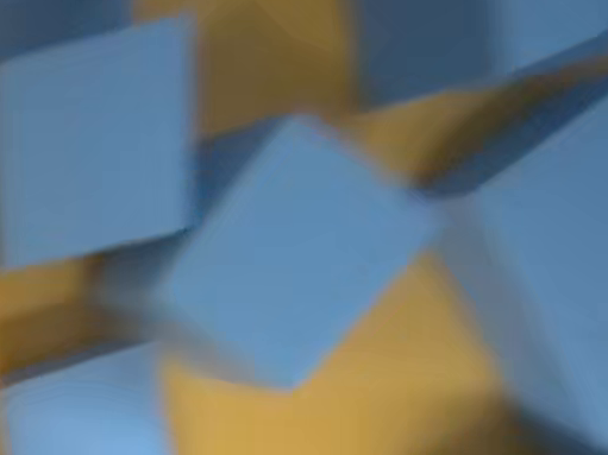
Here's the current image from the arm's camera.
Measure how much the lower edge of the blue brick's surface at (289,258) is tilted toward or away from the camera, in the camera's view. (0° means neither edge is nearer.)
away by 4 degrees
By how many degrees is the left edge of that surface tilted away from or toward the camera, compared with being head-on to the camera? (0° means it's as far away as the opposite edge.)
toward by 32 degrees
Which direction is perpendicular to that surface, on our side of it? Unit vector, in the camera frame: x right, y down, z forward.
(0.54, 0.03, -0.84)
